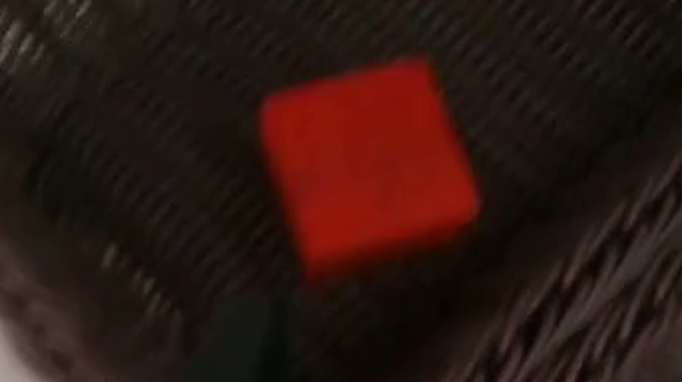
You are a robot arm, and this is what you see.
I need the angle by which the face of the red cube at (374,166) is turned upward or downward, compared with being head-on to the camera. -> Up by 17°
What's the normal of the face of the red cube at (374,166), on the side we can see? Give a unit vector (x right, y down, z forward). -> [0.04, -0.28, -0.96]
